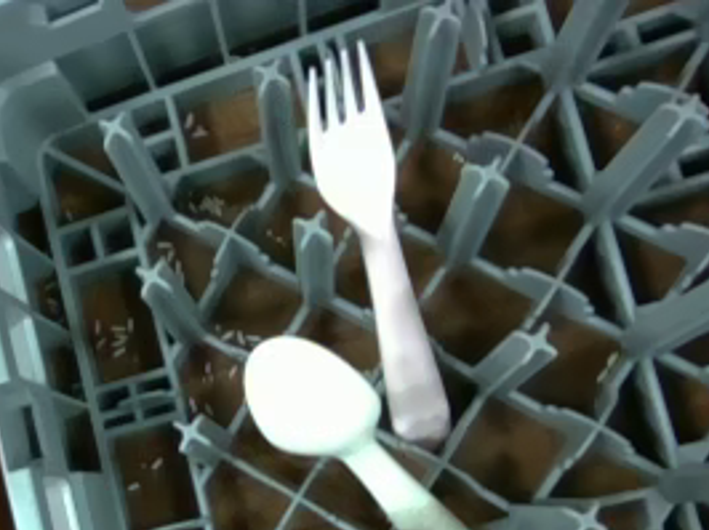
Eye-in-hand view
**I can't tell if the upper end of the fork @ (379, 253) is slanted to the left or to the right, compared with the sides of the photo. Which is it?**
left

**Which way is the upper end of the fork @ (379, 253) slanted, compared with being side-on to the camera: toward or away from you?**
toward

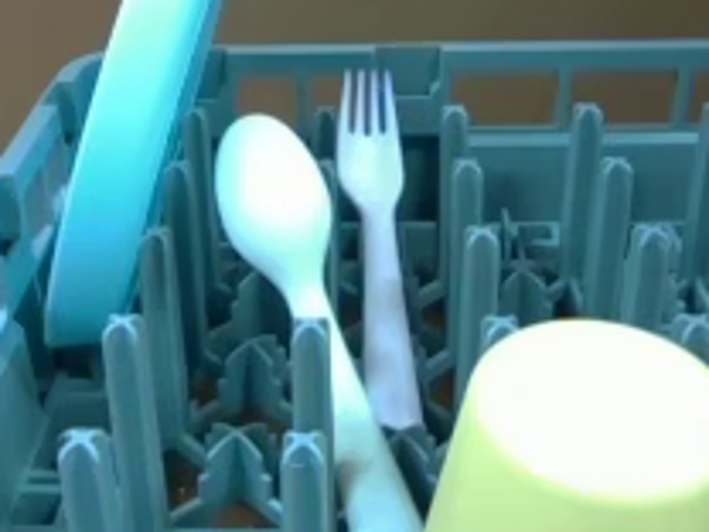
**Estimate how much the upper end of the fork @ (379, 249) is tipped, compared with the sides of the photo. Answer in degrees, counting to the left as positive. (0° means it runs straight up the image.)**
5

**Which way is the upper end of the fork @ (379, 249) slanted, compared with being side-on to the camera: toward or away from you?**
away

